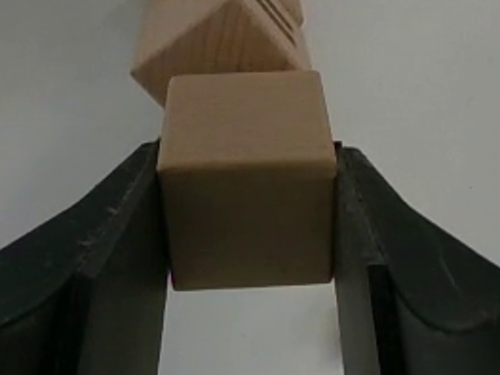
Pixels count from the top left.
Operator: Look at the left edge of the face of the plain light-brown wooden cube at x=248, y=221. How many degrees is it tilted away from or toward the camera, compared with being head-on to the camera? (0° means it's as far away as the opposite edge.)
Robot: 1 degree away.
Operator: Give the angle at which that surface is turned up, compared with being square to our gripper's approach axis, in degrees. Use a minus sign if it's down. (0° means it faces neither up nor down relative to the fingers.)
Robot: 20
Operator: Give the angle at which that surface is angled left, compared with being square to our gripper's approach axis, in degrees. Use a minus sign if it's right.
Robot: -1
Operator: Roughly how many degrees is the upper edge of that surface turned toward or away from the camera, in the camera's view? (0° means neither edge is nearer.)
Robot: 42 degrees toward.
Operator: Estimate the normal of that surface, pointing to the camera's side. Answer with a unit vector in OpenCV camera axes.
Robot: x=-0.01, y=0.63, z=-0.77
